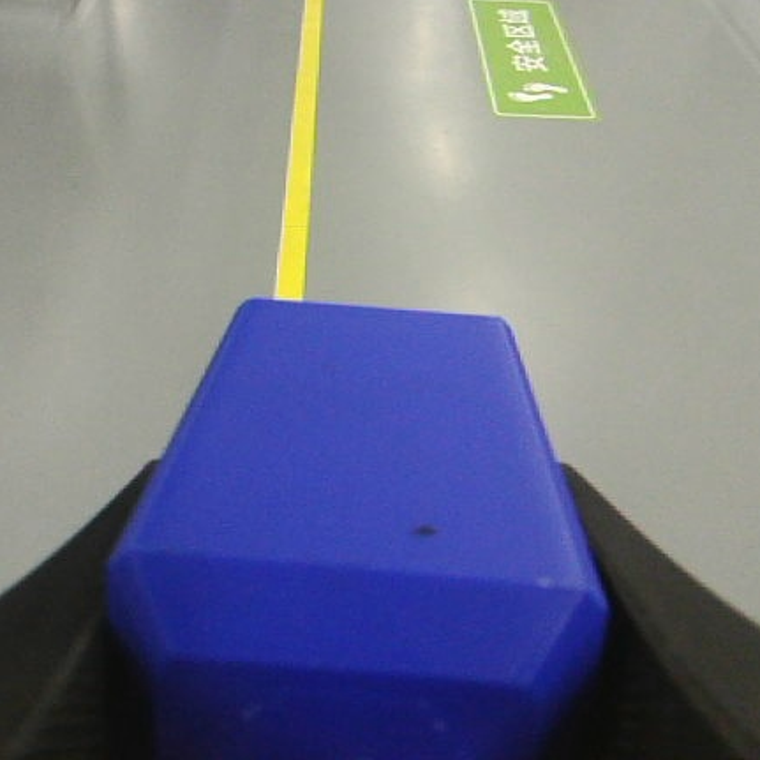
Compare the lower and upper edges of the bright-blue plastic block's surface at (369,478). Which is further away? The upper edge.
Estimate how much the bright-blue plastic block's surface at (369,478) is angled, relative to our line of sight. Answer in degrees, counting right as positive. 5
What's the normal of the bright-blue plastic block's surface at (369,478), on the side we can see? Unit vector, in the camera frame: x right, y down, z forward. (0.05, -0.87, -0.48)
